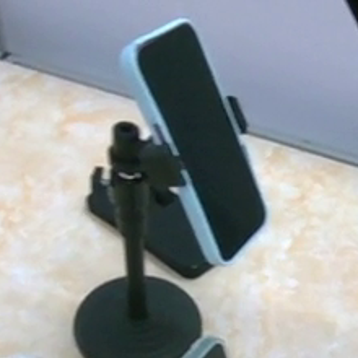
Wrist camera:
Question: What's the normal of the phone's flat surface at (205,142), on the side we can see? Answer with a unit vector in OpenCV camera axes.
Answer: x=0.75, y=-0.14, z=-0.64

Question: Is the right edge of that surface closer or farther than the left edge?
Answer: farther

